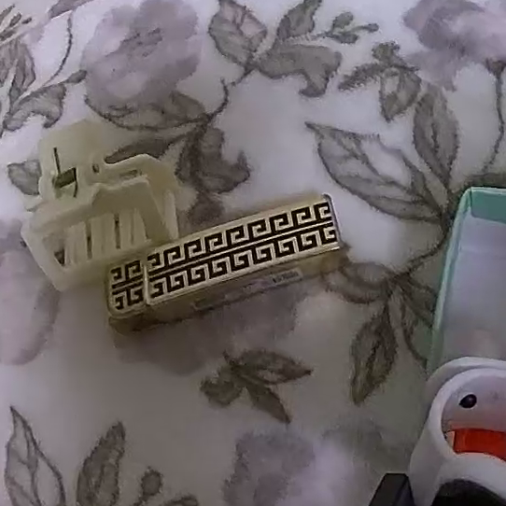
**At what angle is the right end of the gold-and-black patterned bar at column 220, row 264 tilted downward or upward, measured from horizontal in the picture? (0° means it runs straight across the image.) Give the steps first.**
Ends: right column 337, row 224; left column 106, row 309
Result: 20° up

